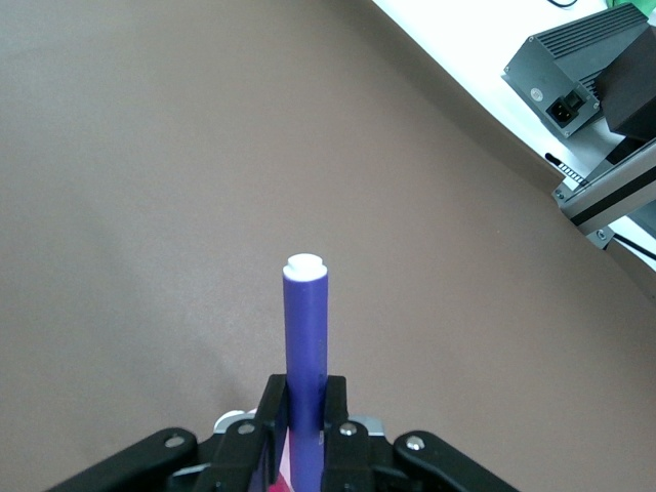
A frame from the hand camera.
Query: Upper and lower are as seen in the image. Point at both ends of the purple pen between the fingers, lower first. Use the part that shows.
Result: <305, 491> and <306, 253>
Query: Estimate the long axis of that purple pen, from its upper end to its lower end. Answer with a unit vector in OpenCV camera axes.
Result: (-0.02, 0.96, 0.26)
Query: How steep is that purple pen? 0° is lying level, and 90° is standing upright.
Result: 40 degrees
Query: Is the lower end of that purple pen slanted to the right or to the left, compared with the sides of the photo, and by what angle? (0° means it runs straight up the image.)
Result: 0 degrees
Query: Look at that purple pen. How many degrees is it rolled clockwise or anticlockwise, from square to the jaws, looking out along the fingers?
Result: Clockwise by 3 degrees
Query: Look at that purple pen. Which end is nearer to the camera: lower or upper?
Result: Upper
